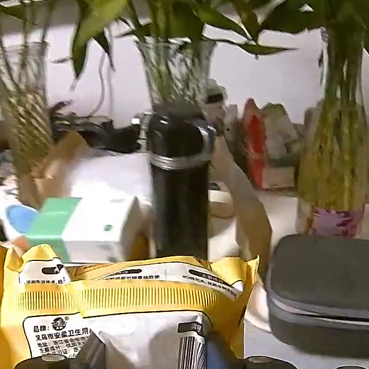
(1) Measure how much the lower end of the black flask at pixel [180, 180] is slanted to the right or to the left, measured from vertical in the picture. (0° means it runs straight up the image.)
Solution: Right by 2°.
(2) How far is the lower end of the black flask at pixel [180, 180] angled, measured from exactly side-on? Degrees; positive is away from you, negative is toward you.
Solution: 29
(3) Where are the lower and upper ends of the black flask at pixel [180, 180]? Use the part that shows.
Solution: [182, 259] and [177, 102]
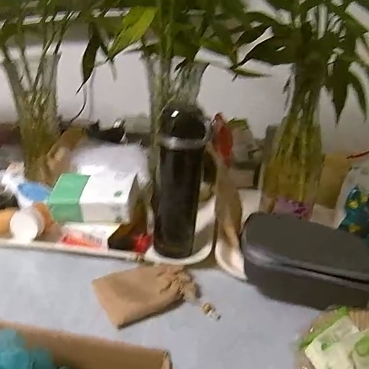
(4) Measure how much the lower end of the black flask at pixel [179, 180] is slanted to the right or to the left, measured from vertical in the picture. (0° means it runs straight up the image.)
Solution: Left by 5°.
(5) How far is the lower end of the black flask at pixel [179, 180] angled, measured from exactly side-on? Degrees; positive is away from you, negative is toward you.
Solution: 26
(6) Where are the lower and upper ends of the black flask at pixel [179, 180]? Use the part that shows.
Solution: [172, 257] and [184, 103]
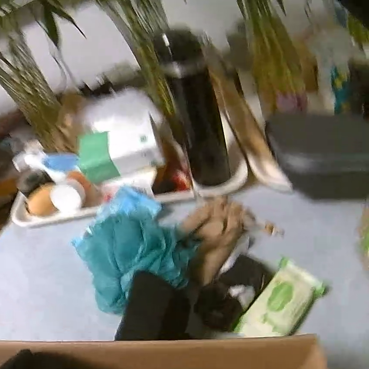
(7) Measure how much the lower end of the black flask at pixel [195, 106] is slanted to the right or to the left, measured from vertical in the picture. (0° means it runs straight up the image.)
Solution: Right by 16°.
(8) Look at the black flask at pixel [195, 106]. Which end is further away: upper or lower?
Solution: Lower.
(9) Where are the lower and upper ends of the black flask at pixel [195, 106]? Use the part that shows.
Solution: [213, 185] and [168, 29]
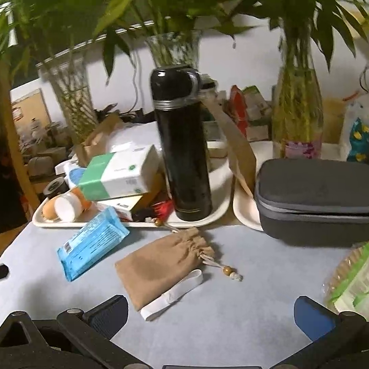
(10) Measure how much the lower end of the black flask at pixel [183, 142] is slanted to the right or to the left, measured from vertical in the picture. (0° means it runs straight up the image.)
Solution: Right by 7°.
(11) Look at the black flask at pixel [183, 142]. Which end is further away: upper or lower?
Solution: Lower.
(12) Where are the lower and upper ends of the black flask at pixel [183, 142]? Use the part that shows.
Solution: [193, 221] and [174, 65]
